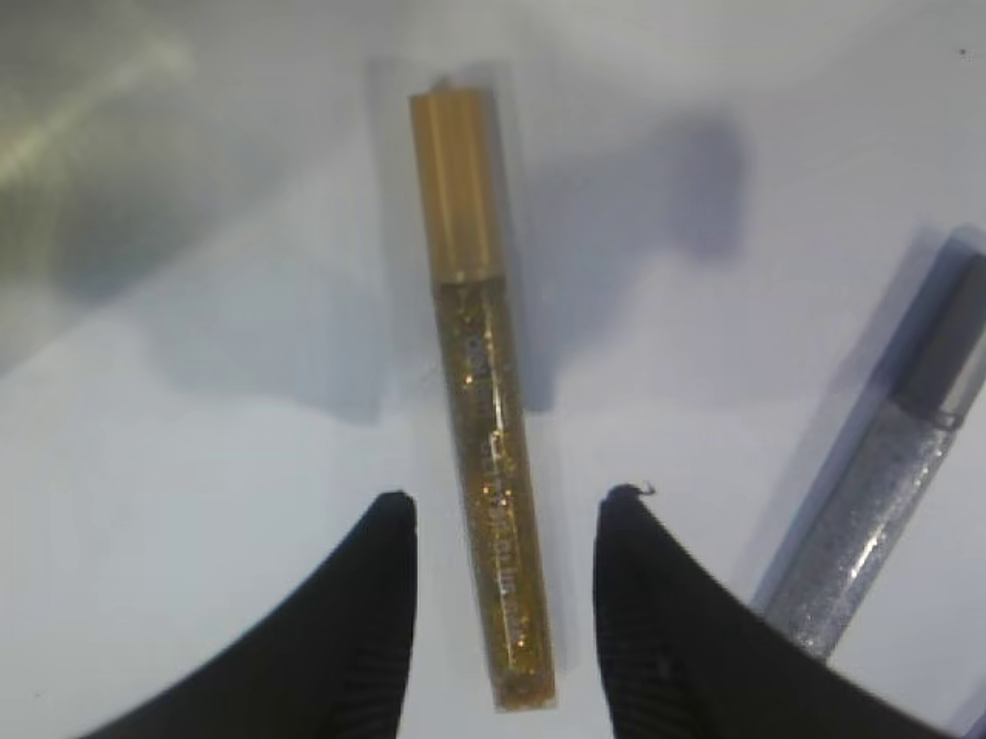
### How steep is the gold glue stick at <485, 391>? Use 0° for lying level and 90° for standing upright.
1°

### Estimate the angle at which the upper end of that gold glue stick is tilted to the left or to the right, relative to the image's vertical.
8° to the left

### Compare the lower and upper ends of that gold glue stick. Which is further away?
The lower end

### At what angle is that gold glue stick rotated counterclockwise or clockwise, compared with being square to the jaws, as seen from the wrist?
8° counterclockwise

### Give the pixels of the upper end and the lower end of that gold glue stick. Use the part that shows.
<442, 90> and <529, 709>

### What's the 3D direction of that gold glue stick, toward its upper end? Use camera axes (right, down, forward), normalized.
[-0.13, -0.94, -0.30]

